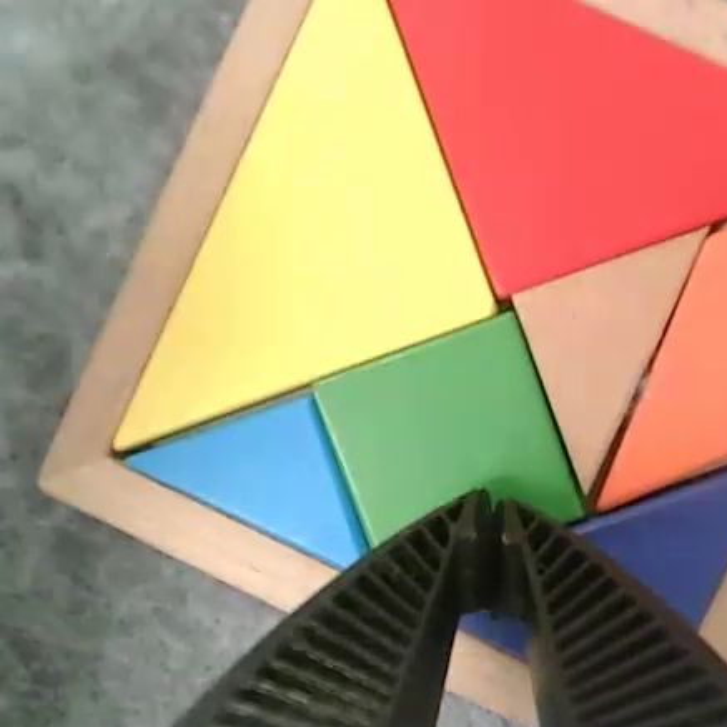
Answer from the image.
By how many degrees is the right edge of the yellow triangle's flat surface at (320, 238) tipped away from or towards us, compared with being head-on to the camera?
19° towards
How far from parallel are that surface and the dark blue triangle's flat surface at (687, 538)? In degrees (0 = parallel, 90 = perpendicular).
2°
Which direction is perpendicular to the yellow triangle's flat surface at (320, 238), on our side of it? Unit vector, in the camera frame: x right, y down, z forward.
x=-0.28, y=-0.01, z=-0.96
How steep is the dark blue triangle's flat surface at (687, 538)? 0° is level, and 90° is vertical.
2°
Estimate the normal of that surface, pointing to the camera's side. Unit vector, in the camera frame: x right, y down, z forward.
x=-0.28, y=0.02, z=-0.96
